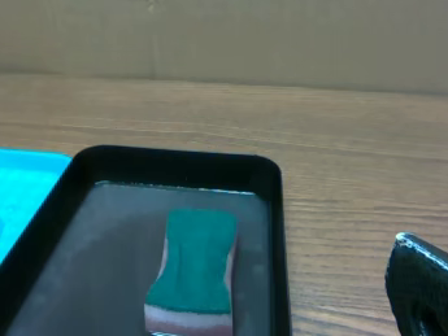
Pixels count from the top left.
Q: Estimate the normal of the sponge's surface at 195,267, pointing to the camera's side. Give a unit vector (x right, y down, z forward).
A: x=0.04, y=-0.82, z=-0.57
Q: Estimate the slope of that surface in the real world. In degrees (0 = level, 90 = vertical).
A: 1°
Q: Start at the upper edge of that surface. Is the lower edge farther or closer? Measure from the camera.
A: Closer
